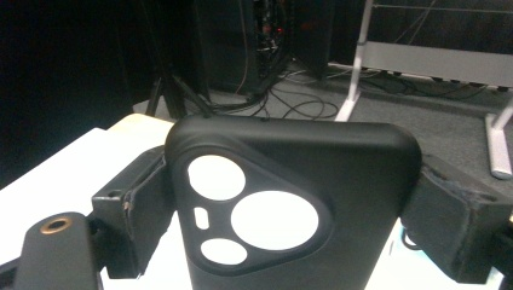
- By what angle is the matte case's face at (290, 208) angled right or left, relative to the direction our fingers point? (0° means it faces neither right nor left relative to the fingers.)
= Left by 4°
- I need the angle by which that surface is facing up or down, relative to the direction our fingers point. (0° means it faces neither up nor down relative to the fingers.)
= Down by 7°
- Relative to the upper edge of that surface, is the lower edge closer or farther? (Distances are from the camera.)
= Farther
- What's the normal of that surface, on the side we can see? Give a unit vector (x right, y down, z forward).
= [-0.07, 0.42, -0.91]
